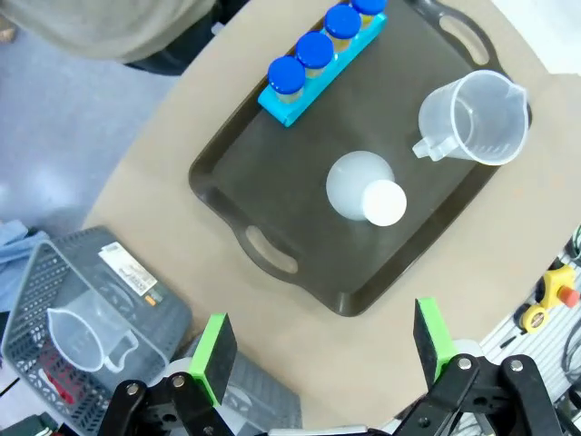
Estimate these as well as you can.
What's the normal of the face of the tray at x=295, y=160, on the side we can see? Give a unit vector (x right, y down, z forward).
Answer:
(-0.06, 0.21, -0.98)
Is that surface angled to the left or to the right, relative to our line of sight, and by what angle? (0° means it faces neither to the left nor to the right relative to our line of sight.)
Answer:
to the left by 3°
